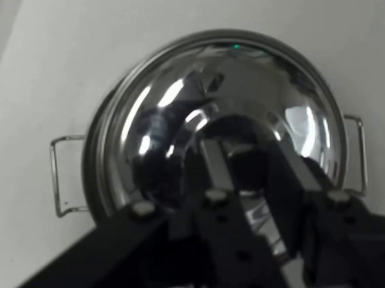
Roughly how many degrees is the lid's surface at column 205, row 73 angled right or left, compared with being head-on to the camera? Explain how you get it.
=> Normal (right, down, forward): [0.15, 0.01, -0.99]
Result: right by 10 degrees
